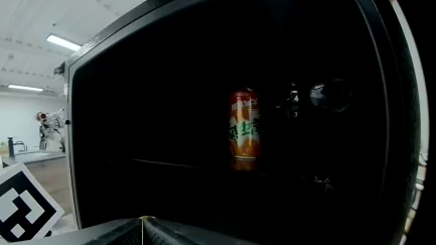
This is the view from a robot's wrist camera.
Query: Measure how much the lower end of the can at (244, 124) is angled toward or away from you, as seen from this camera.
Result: 0 degrees.
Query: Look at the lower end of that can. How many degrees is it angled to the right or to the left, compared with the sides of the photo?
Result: 2 degrees right.
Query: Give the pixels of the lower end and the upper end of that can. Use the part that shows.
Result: (244, 159) and (242, 89)
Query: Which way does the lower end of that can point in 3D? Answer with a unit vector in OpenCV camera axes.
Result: x=0.04, y=1.00, z=-0.02
